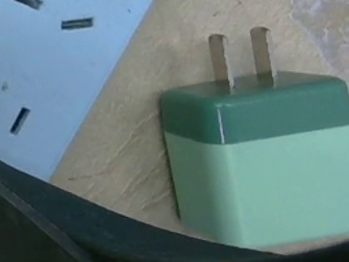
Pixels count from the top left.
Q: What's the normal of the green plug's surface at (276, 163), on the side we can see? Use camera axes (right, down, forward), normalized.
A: x=0.52, y=0.16, z=-0.84
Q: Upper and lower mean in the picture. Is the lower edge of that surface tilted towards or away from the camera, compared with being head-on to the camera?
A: Away.
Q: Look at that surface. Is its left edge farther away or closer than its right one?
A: Closer.
